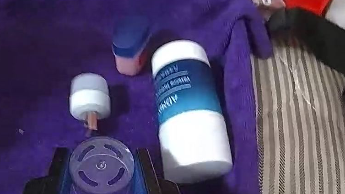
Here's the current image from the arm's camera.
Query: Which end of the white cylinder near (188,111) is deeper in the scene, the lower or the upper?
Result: the upper end
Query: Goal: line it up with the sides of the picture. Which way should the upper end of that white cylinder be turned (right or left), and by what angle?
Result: turn it 11 deg right
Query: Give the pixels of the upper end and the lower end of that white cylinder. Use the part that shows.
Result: (173,41) and (200,181)
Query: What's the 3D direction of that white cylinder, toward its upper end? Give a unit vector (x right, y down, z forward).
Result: (-0.15, -0.83, 0.53)
